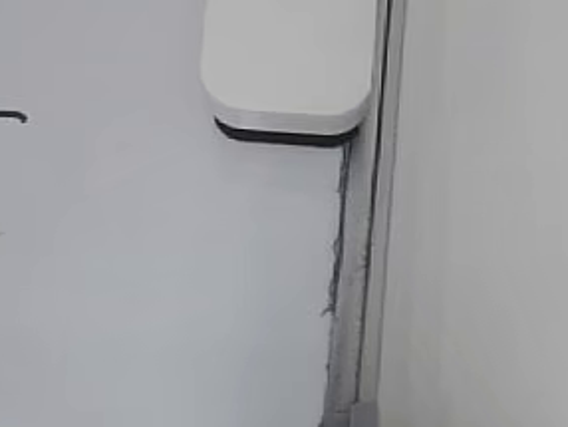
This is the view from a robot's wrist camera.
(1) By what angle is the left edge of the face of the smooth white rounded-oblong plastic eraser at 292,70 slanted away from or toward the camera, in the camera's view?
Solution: 0°
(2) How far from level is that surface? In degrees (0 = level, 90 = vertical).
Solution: 2°
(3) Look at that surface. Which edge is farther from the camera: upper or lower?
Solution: upper
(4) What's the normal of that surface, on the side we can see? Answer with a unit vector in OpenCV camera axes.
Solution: [-0.02, -0.54, -0.84]
